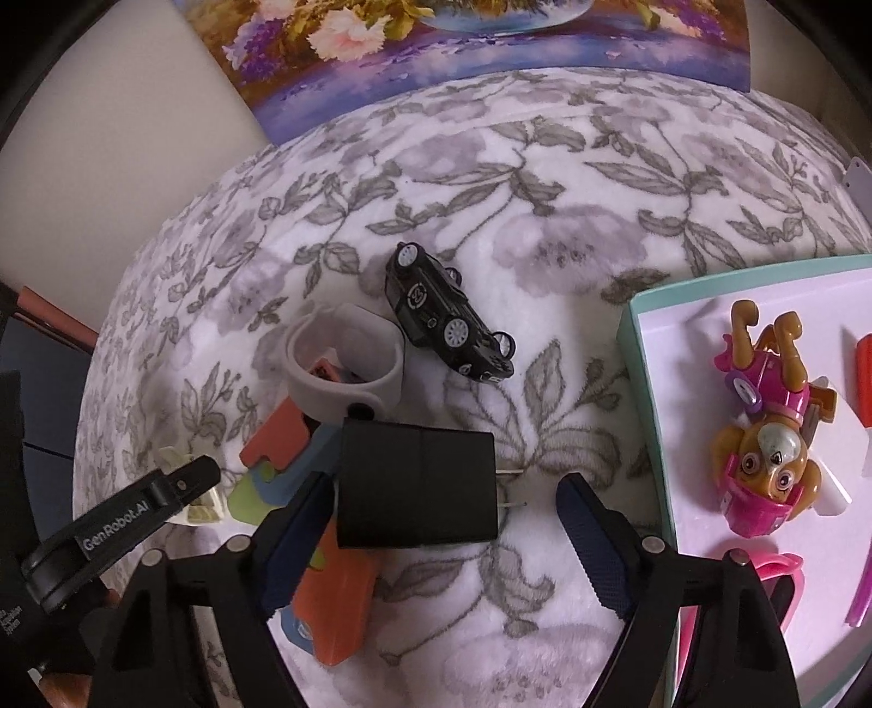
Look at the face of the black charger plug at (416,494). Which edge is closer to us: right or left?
The left edge.
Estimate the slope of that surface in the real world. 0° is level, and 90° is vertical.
31°.
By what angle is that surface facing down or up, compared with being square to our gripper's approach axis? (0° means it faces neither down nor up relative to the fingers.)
38° up.
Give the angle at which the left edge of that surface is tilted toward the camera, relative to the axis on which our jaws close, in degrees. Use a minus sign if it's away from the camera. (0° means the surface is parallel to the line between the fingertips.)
13
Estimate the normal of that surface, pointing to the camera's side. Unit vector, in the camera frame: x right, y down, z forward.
[0.22, -0.46, -0.86]
